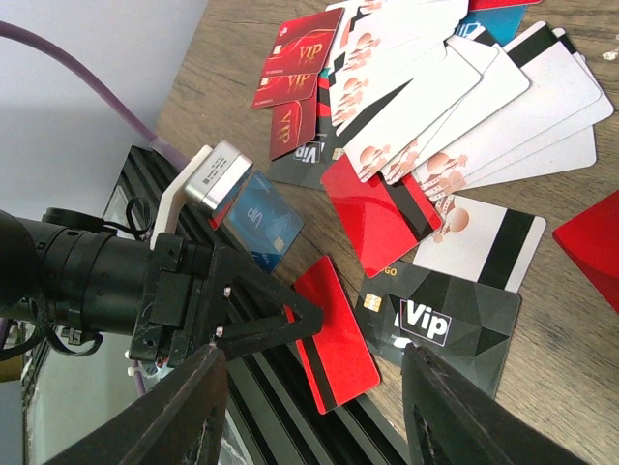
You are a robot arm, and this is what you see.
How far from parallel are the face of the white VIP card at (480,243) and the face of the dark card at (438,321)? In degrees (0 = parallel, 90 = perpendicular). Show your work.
Normal (right, down, forward): x=-0.69, y=-0.19, z=-0.70
Other normal: x=-0.69, y=-0.20, z=-0.69
Result: 1 deg

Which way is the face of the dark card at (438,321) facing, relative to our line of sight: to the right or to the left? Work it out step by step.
Normal (right, down, forward): x=-0.69, y=-0.20, z=-0.69
Result: Left

